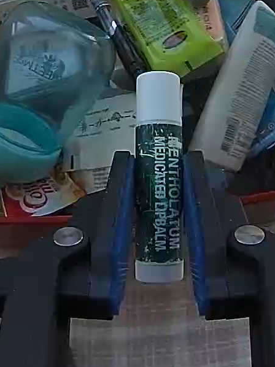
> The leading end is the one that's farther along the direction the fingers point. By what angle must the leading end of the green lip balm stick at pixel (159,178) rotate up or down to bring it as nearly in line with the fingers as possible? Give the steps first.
Ends: upper (161,71); lower (158,283)
Axis, lower to upper (right, down, forward): [0.03, -1.00, 0.07]
Fingers: [0.04, -0.55, 0.83]
Result: turn it down by 52 deg
